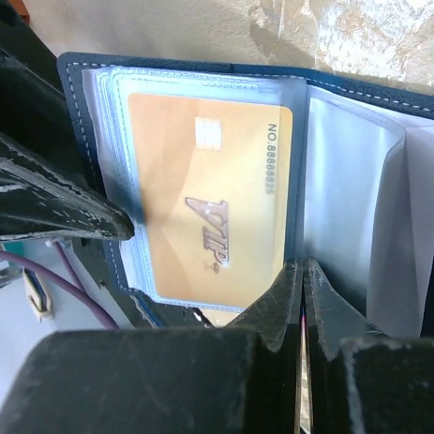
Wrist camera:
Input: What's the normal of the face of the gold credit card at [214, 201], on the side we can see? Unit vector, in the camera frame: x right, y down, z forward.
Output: (-0.33, 0.45, -0.83)
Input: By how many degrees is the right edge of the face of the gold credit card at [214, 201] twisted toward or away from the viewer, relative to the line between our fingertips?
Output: 7° toward the viewer.
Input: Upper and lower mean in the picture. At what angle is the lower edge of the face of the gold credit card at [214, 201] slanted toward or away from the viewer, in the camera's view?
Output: 26° away from the viewer.
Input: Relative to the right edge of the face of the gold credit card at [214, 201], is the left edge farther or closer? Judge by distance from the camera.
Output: Farther.
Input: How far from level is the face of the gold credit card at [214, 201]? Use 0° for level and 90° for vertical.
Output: 34°.
